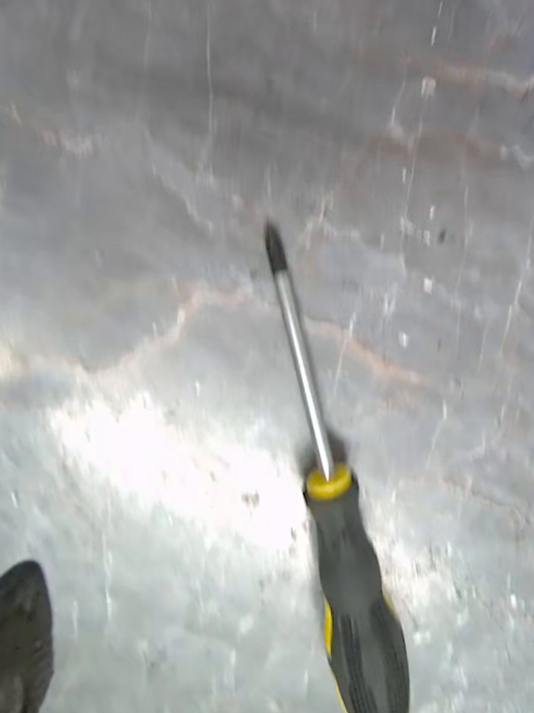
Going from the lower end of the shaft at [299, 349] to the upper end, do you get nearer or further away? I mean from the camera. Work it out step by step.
Ends: upper [269, 223]; lower [331, 480]
Axis, lower to upper (right, down, forward): (-0.26, -0.92, -0.28)
Result: Nearer
